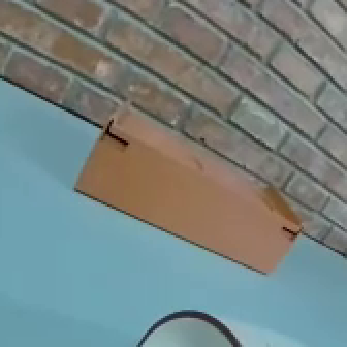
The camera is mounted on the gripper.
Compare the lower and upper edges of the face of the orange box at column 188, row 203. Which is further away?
Lower
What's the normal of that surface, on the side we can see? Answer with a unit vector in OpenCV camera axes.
[0.04, 0.33, -0.94]
